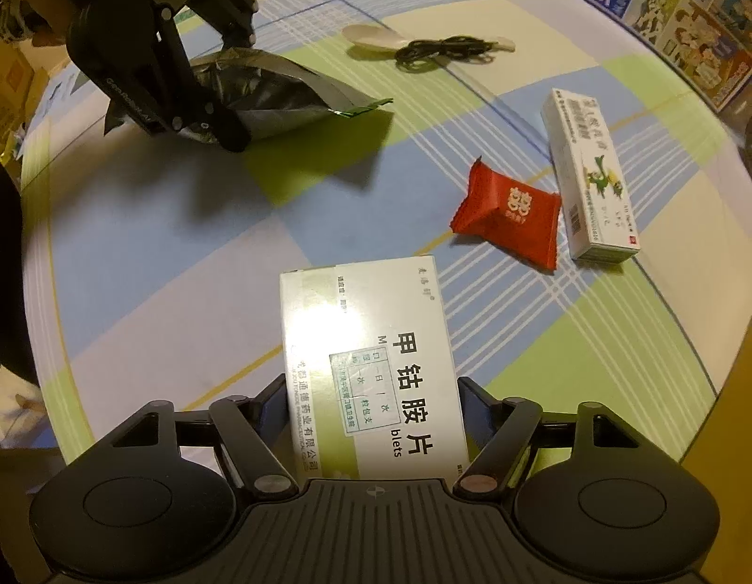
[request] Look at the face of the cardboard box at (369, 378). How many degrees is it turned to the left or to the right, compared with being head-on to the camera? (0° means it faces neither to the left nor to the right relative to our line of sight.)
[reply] left by 1°
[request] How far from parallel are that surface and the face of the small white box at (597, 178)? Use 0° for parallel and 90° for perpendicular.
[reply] 6°
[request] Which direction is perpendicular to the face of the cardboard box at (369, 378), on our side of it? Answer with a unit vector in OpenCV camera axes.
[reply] (-0.01, -0.34, -0.94)
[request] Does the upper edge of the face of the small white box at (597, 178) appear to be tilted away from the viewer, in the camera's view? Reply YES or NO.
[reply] YES
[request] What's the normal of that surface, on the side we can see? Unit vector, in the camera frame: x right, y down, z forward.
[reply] (-0.07, -0.27, -0.96)
